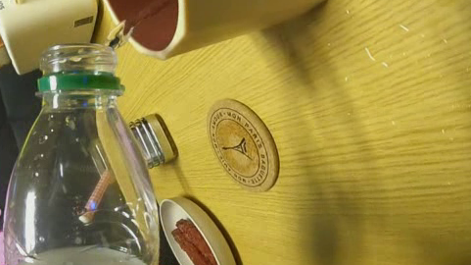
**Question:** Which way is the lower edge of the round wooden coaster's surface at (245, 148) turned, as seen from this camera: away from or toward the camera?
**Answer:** Away.

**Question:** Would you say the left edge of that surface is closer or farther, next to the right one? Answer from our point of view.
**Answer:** Farther.

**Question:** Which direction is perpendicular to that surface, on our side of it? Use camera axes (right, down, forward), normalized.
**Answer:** x=-0.74, y=0.34, z=-0.59

